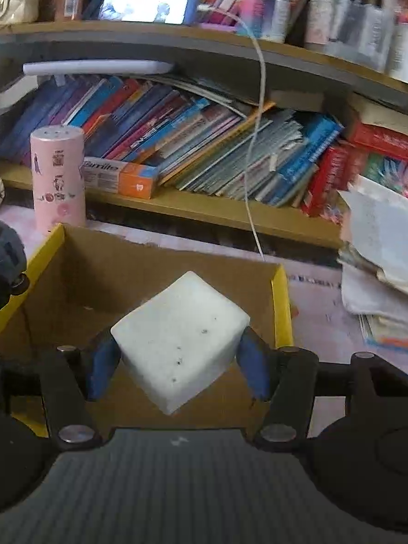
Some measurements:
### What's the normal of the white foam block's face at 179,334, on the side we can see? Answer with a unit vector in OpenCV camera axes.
(0.03, -0.64, -0.77)

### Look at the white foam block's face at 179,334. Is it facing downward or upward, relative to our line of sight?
Up

